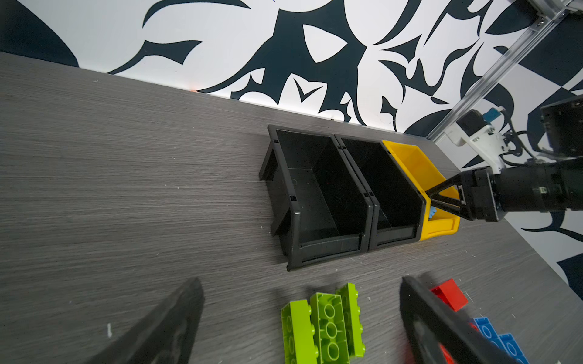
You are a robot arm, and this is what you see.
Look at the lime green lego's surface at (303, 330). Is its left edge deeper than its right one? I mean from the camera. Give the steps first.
Normal (right, down, forward): (0.35, -0.64, -0.68)
Result: no

